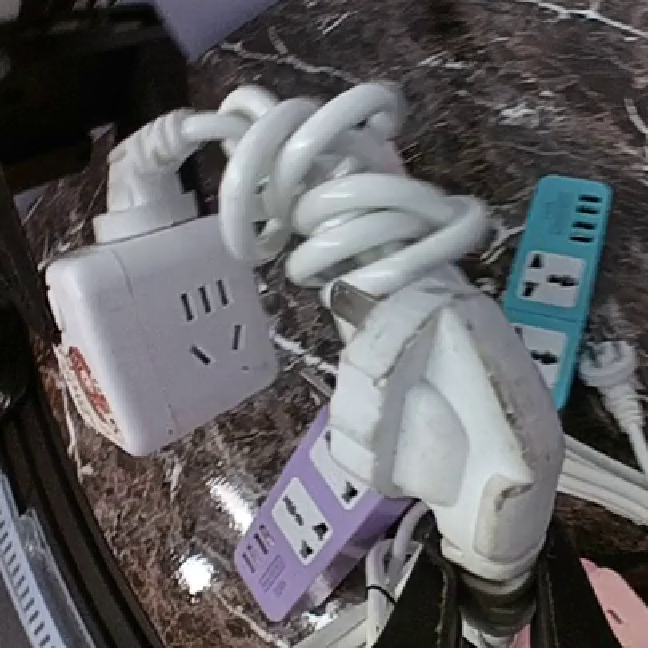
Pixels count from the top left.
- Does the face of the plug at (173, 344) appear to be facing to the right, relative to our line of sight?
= yes
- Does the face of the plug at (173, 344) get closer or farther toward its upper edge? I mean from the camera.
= closer
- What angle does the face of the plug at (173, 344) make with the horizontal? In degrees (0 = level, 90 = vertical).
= 71 degrees
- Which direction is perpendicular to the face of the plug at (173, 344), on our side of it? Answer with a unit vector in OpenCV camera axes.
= [0.65, 0.10, -0.75]
